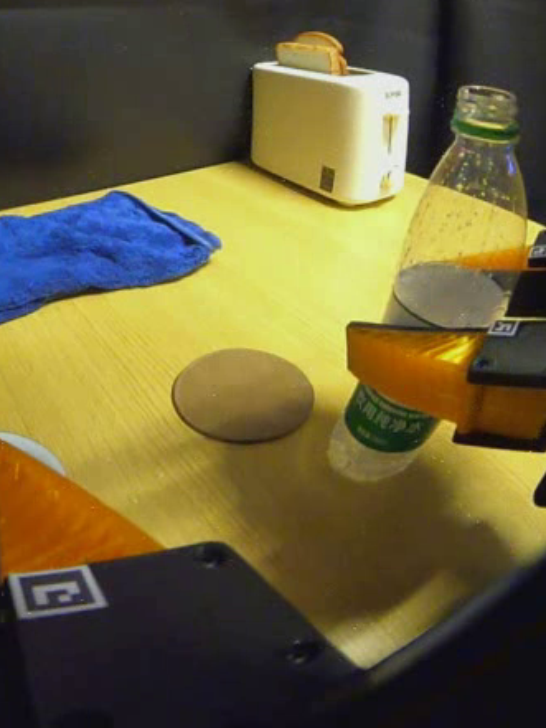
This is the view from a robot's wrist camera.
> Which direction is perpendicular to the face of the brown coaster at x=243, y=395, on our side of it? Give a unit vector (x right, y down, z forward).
x=0.18, y=-0.75, z=-0.63
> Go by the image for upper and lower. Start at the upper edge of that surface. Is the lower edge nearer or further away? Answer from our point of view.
nearer
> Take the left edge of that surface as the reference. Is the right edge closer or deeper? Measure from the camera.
deeper
